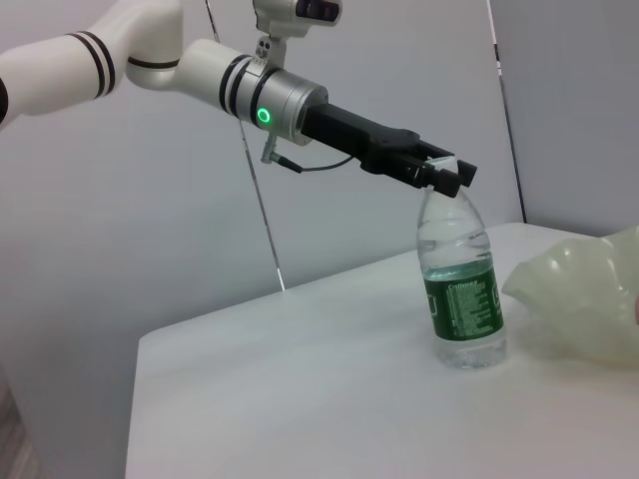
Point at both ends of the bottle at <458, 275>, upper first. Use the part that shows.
<441, 186> and <477, 368>
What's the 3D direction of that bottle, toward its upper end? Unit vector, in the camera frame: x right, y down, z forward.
x=-0.21, y=-0.98, z=-0.08
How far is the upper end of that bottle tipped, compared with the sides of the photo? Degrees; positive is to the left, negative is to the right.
11
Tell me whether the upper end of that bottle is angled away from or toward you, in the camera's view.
Toward.
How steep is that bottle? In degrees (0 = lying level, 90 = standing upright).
83°.
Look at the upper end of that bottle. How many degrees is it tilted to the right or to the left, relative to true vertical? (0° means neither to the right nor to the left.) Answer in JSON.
{"direction": "none", "degrees": 0}
